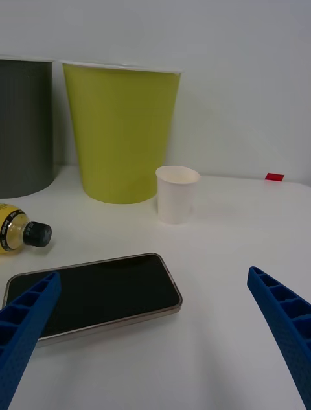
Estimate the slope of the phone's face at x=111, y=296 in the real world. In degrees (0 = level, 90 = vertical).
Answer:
1 deg
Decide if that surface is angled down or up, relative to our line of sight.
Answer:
Up
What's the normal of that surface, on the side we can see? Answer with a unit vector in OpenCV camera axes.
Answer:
x=0.09, y=-0.86, z=-0.51
